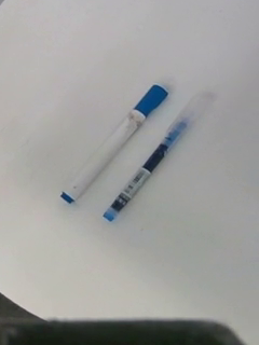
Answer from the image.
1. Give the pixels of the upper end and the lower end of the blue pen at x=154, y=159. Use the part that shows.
x=207, y=92 and x=107, y=220
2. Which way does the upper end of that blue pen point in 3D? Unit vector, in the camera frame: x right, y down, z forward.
[0.55, -0.79, 0.25]
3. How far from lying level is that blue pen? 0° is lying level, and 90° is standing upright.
3°
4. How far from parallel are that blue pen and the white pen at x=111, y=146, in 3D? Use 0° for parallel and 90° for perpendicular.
7°
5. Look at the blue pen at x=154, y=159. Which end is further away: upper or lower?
the upper end
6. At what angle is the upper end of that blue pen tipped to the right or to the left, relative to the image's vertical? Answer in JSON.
{"direction": "right", "degrees": 38}
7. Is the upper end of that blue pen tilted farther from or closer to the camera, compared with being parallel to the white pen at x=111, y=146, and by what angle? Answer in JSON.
{"direction": "farther", "degrees": 6}
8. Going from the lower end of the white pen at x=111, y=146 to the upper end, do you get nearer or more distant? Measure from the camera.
more distant
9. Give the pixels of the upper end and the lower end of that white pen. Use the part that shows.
x=161, y=87 and x=65, y=200
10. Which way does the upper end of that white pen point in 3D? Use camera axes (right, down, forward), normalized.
[0.61, -0.78, 0.14]
